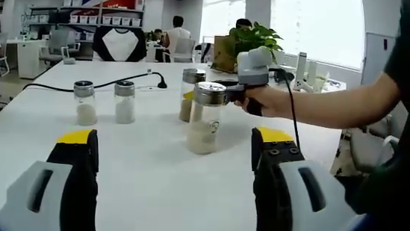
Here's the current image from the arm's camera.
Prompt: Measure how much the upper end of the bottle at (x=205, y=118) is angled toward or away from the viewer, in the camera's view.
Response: Toward the viewer by 28 degrees

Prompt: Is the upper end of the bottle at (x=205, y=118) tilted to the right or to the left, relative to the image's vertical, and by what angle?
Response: To the right by 10 degrees

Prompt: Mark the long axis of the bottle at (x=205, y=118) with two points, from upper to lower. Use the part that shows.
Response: (x=210, y=82) and (x=198, y=153)

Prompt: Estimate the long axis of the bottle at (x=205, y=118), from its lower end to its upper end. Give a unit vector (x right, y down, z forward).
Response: x=0.13, y=-0.90, z=-0.42

